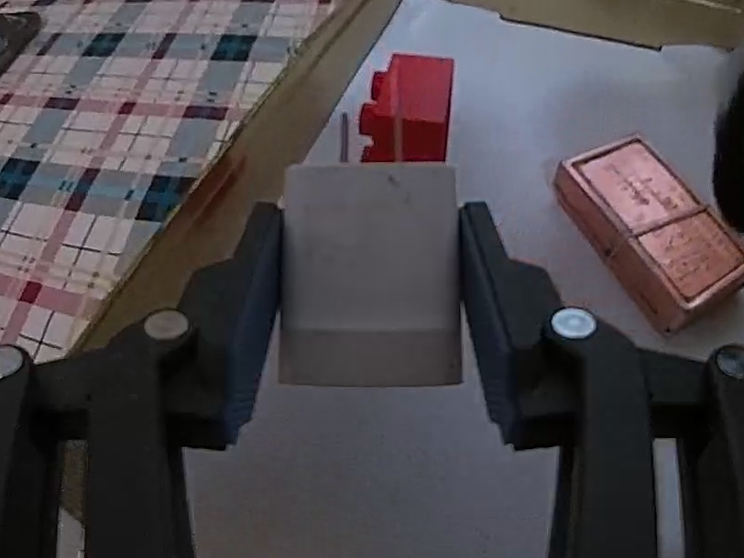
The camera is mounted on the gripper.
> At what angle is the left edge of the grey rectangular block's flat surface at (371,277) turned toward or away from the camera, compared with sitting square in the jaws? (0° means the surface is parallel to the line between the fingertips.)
3° away
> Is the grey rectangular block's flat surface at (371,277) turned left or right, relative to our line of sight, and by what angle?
2° left
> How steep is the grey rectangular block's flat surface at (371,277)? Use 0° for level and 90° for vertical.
25°
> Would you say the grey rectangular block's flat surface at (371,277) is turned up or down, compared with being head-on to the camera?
up
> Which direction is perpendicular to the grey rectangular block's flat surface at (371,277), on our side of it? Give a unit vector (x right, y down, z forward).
[-0.03, -0.14, -0.99]
